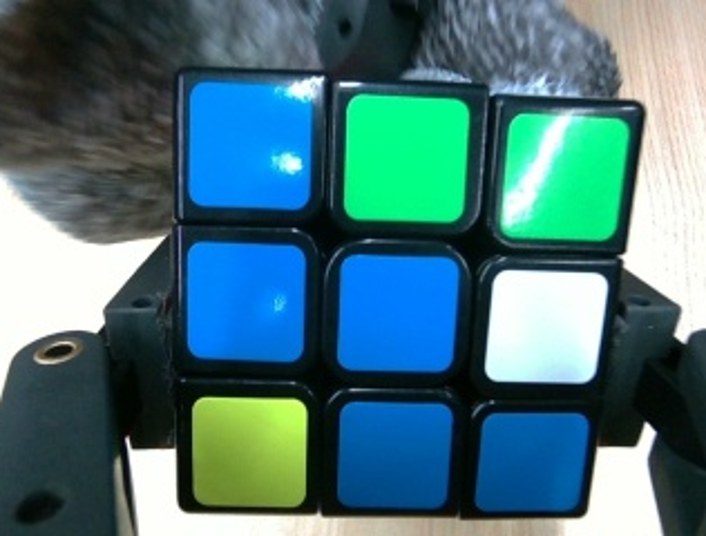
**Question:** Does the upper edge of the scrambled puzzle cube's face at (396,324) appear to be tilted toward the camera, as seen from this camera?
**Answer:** Yes

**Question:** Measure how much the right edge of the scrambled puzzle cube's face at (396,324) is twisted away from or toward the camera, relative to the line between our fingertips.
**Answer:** 1 degree toward

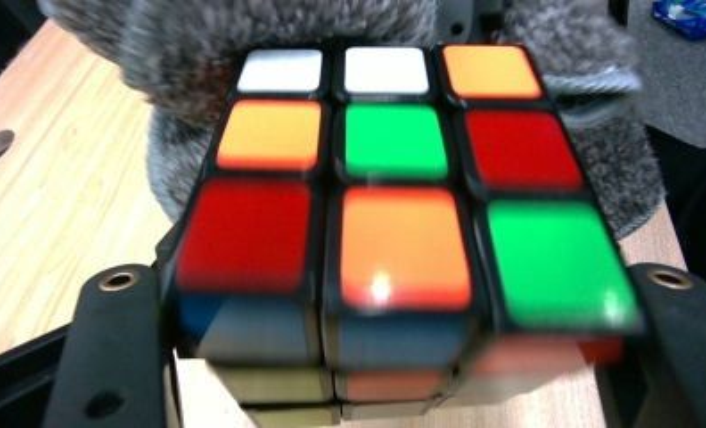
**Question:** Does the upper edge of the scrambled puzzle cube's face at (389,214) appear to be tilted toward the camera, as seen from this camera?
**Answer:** No

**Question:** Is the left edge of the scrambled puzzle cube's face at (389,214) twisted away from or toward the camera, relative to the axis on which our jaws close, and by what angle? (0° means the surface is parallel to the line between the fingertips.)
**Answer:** 2 degrees away

